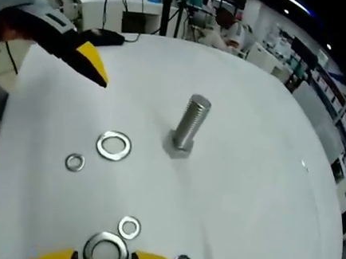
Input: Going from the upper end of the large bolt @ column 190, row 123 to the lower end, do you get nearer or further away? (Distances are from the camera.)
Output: further away
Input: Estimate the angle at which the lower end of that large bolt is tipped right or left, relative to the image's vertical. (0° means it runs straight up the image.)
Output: 25° left
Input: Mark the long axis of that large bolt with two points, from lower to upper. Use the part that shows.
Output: column 176, row 151 and column 202, row 96
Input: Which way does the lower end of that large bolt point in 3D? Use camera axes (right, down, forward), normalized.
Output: x=-0.30, y=0.68, z=0.67
